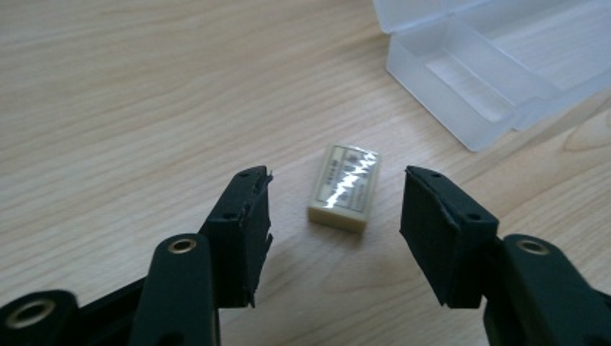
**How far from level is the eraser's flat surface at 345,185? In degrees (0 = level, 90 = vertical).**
1 deg

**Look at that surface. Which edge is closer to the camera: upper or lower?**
lower

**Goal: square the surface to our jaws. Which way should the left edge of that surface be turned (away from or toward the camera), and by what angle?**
0 deg

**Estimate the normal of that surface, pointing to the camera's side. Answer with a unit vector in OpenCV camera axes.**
(0.00, -0.56, -0.83)

